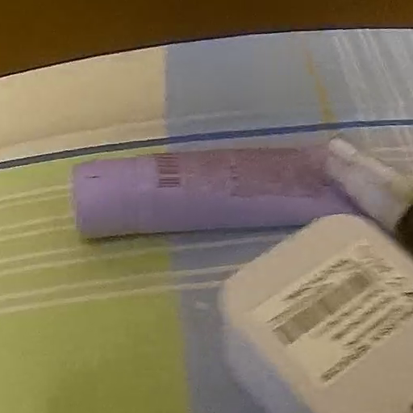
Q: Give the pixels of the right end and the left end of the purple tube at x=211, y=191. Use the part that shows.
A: x=351, y=187 and x=72, y=202
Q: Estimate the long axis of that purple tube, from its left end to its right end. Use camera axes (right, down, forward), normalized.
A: [0.98, -0.06, 0.20]
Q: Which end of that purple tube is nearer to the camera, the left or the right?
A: The left end.
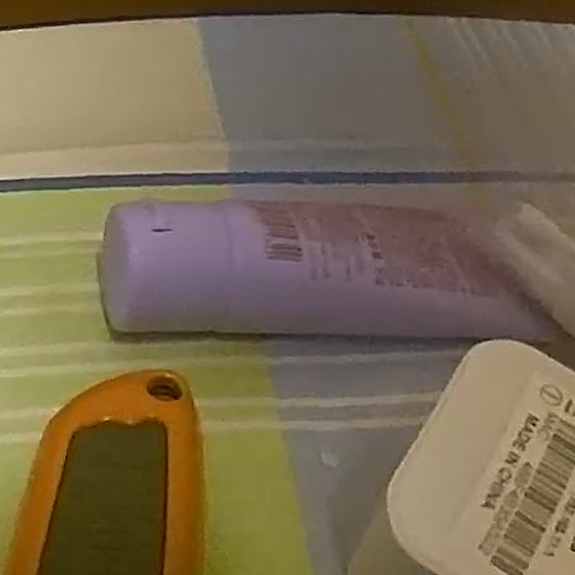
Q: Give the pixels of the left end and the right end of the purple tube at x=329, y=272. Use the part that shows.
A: x=100, y=265 and x=557, y=287
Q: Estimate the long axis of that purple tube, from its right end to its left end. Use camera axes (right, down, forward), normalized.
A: [-0.92, -0.02, -0.39]
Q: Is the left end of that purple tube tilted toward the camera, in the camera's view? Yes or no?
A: Yes.
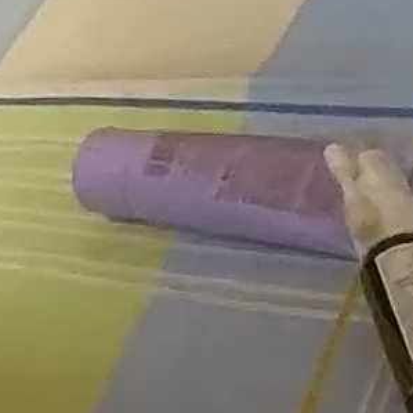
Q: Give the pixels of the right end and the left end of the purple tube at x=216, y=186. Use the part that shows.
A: x=361, y=206 and x=72, y=166
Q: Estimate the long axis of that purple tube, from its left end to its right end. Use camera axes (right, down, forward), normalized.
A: [0.90, 0.13, -0.42]
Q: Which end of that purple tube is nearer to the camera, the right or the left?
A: The right end.
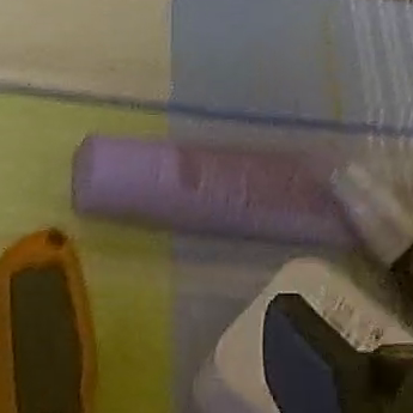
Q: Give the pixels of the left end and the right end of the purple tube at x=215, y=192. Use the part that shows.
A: x=72, y=172 and x=357, y=211
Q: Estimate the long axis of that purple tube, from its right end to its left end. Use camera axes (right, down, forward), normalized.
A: [-0.91, -0.12, -0.40]
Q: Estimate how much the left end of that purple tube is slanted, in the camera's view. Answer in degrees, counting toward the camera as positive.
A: 25
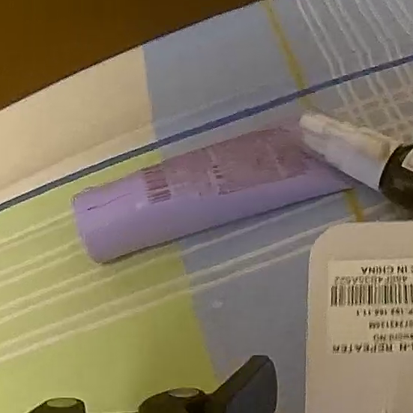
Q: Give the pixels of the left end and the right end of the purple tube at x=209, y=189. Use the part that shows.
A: x=78, y=234 and x=342, y=148
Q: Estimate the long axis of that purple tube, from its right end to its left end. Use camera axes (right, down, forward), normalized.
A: [-0.94, 0.31, -0.12]
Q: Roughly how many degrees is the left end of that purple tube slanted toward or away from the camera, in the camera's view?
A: 8° toward the camera.
